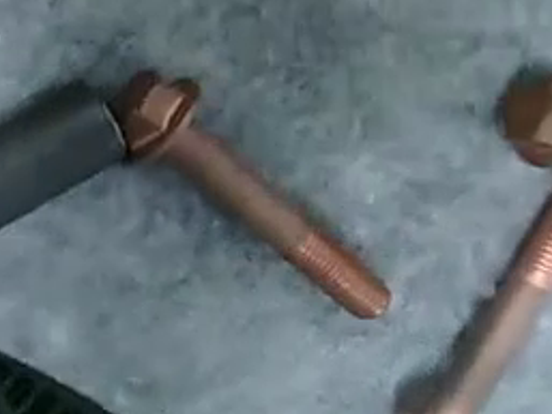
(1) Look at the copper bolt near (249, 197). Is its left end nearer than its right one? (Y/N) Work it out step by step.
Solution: Ends: left (123, 89); right (384, 311)
Axis, right to left (right, down, forward): (-0.64, -0.57, -0.52)
Result: Y
